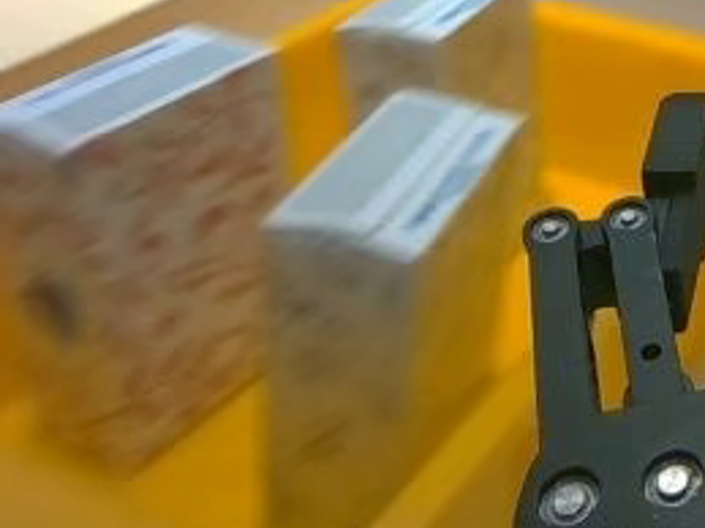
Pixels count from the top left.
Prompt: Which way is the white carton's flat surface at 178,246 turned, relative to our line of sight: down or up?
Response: Down.

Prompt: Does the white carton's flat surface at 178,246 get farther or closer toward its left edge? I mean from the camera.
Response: Closer.

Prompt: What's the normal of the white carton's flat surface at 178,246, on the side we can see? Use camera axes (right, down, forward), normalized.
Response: x=0.75, y=0.29, z=-0.60

